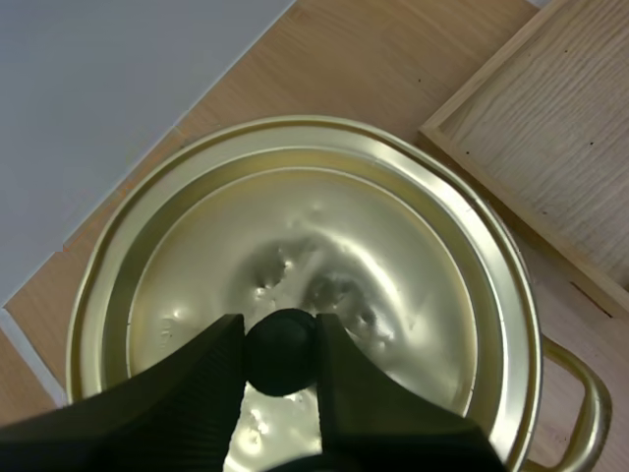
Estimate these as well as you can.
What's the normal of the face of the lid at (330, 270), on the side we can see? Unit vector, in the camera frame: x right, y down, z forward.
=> (-0.14, -0.04, -0.99)
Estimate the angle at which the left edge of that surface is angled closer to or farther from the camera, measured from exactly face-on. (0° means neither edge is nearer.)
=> Farther by 6°.
